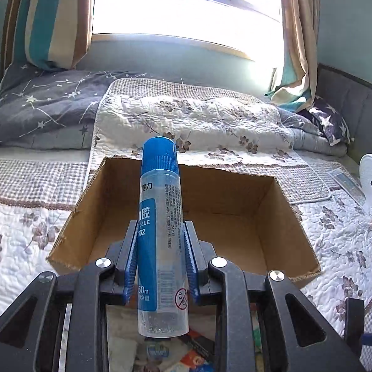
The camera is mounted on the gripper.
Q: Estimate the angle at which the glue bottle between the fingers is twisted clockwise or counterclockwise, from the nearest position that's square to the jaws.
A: CCW by 3 degrees
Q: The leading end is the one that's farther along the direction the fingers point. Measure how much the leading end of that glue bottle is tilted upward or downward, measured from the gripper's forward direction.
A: up by 46 degrees
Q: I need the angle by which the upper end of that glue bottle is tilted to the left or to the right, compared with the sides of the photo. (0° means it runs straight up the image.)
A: left by 3 degrees
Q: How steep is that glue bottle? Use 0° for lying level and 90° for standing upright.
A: 24 degrees
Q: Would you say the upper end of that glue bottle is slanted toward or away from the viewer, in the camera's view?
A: away
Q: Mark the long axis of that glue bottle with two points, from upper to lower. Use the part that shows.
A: <157, 136> and <165, 337>
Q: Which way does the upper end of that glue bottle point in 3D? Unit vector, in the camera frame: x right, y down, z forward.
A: [-0.10, -0.90, 0.42]
